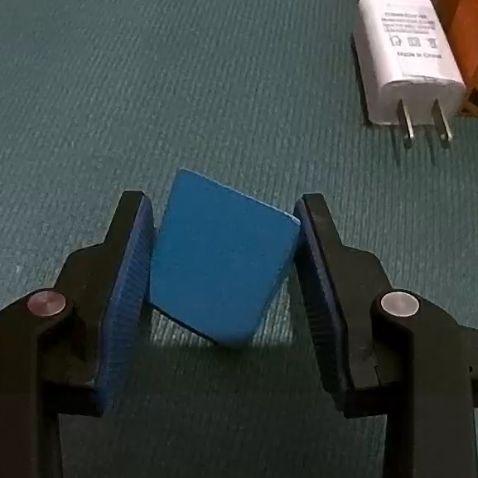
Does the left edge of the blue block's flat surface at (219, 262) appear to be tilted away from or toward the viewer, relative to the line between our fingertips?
Away.

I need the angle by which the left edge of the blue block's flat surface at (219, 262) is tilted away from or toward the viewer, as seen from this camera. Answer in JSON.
{"direction": "away", "degrees": 17}

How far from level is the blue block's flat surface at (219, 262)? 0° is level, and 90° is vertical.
31 deg.

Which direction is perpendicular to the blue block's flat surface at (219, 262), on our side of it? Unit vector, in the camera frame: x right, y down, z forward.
(-0.25, 0.07, -0.97)

